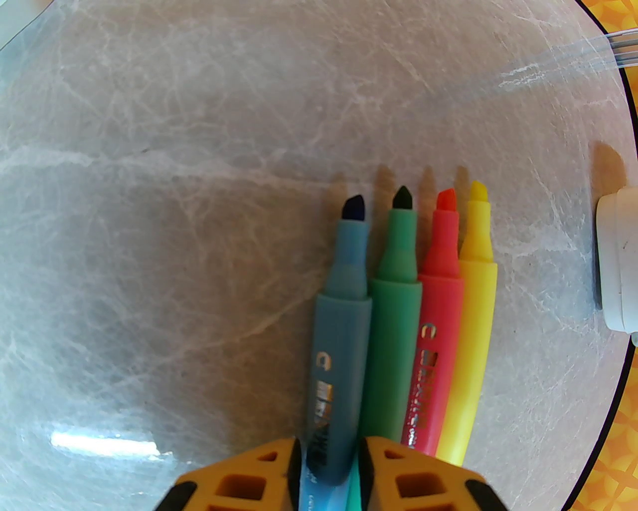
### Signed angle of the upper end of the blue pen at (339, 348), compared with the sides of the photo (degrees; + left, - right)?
-6

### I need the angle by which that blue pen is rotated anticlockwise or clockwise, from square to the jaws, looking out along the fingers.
6° clockwise

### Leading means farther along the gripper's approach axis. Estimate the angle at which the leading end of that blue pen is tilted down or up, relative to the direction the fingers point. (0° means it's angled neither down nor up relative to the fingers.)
64° up

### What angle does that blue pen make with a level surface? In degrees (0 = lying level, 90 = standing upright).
4°

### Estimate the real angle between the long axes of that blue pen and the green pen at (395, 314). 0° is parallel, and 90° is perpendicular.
2°

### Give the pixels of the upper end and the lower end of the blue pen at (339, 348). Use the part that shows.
(352, 194) and (323, 498)

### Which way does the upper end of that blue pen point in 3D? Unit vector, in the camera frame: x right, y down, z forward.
x=0.08, y=-1.00, z=0.03

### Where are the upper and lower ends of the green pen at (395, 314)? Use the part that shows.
(402, 186) and (379, 440)

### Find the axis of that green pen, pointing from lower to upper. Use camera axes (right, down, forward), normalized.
x=0.08, y=-0.99, z=0.07

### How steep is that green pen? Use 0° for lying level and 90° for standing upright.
6°

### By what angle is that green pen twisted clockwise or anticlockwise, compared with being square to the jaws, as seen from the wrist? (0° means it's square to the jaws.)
5° clockwise

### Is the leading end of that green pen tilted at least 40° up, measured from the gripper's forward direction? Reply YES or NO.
YES

